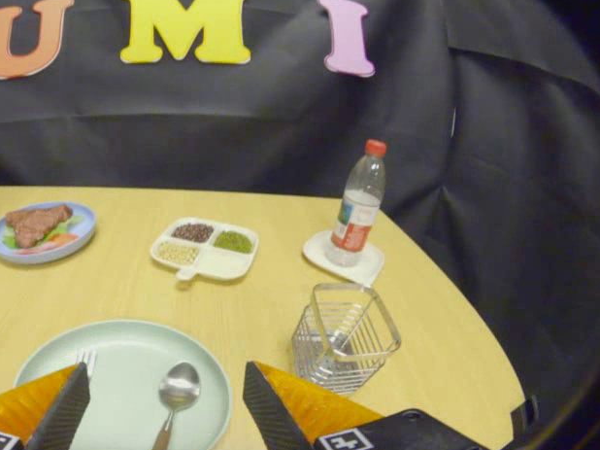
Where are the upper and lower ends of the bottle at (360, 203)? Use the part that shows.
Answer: (376, 140) and (338, 265)
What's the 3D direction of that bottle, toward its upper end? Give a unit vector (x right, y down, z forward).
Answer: (0.25, -0.92, -0.29)
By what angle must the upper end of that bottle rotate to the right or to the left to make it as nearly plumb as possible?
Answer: turn it 1° right
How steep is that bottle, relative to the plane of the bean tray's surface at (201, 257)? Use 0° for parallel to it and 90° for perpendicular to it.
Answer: 80°
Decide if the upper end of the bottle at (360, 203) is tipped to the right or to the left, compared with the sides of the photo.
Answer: right
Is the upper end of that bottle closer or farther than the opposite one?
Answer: closer
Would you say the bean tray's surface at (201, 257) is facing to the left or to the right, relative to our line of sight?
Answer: right
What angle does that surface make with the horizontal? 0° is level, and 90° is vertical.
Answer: 2°
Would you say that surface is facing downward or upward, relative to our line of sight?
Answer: up
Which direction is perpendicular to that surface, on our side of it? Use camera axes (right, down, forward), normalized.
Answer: (0.25, -0.85, -0.46)
